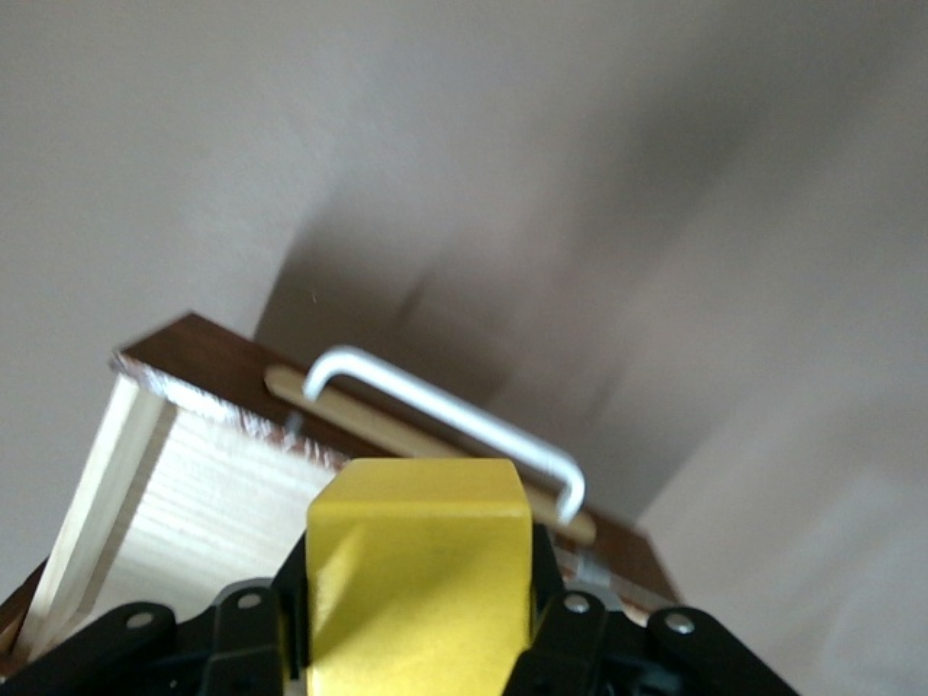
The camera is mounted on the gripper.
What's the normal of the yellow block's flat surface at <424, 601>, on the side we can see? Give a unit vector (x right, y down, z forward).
x=0.04, y=0.00, z=-1.00
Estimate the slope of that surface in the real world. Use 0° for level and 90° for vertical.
23°.
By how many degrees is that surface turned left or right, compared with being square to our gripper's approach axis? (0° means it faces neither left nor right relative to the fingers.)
Right by 2°.
